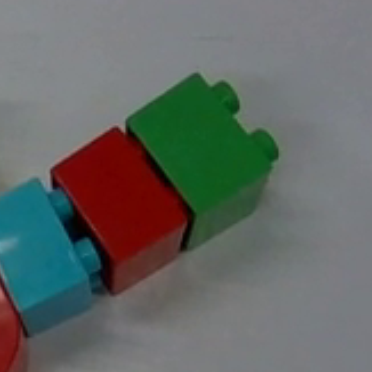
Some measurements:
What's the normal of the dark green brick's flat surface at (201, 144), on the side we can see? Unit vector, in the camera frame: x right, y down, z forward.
[0.07, -0.35, -0.93]
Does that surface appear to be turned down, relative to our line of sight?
no
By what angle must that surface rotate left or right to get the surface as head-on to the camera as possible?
turn it 5 degrees left
